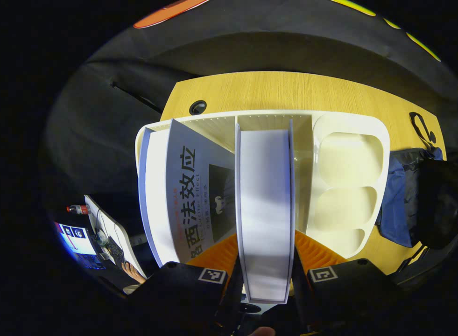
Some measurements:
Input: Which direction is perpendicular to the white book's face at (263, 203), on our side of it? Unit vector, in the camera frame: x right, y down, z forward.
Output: x=-0.28, y=-0.11, z=-0.95
